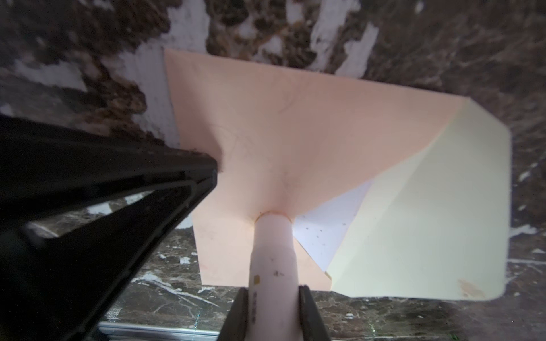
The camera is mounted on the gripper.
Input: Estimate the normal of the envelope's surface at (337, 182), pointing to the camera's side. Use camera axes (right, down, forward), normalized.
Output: x=-0.04, y=0.58, z=-0.81
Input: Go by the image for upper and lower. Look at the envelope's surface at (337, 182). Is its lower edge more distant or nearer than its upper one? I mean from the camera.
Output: More distant
